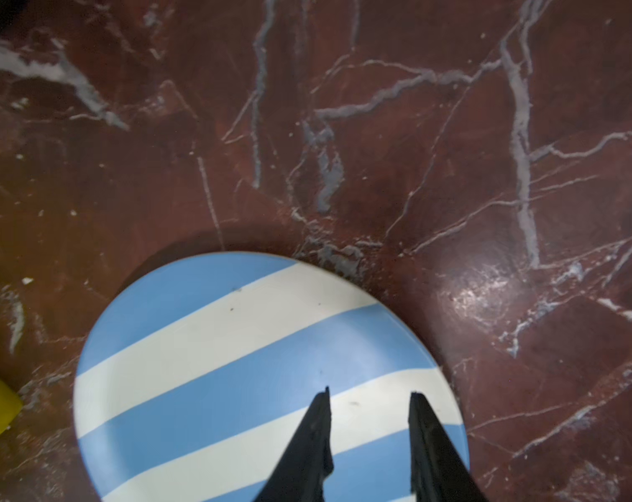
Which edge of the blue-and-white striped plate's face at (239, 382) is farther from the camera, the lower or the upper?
the lower edge
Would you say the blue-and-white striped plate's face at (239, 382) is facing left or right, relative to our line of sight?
left
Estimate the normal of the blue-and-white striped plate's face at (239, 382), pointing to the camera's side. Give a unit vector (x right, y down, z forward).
x=-0.28, y=0.26, z=-0.93
